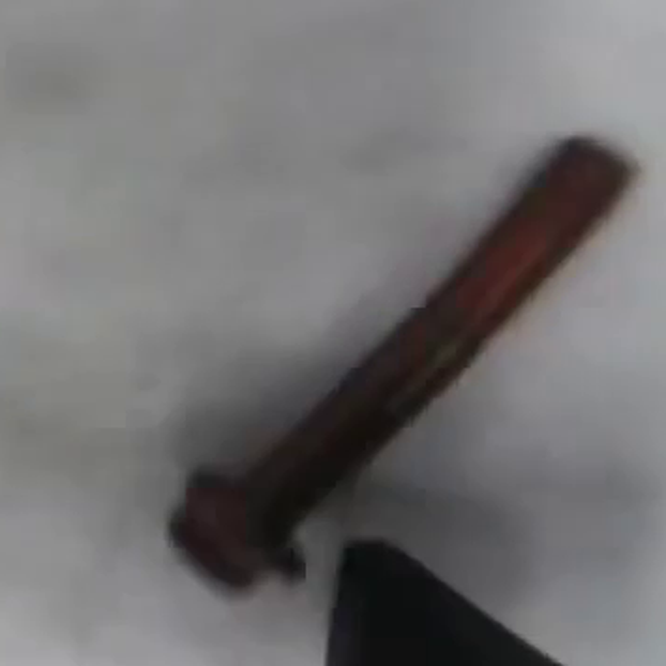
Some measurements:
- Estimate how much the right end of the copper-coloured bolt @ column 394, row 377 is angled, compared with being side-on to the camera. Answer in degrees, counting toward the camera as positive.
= 2
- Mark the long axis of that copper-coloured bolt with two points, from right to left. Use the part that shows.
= column 622, row 154 and column 198, row 570
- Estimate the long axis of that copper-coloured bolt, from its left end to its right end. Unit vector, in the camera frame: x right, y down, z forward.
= x=0.68, y=-0.73, z=-0.04
